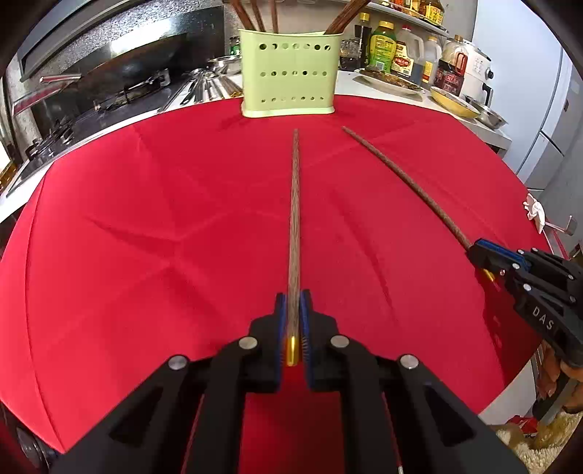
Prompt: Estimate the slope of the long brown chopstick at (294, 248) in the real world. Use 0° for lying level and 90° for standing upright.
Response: 2 degrees.

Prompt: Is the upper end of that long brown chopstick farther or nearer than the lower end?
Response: Farther.

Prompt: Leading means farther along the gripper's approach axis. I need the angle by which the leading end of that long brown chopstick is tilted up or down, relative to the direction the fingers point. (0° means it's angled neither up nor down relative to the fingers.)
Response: 38 degrees up.

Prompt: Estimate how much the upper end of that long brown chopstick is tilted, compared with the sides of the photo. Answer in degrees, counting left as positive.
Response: -1

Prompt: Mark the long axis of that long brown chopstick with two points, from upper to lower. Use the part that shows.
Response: (296, 129) and (292, 366)

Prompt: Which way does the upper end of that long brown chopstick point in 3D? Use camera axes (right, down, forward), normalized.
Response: x=0.02, y=-0.78, z=0.63

